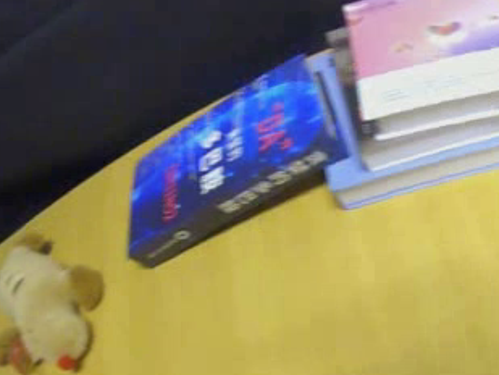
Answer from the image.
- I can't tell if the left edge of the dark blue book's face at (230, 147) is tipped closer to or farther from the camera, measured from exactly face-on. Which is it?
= Farther from the camera
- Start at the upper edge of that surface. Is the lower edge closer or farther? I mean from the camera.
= Closer
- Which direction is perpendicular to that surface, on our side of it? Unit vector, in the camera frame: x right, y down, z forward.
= [-0.65, -0.52, -0.56]
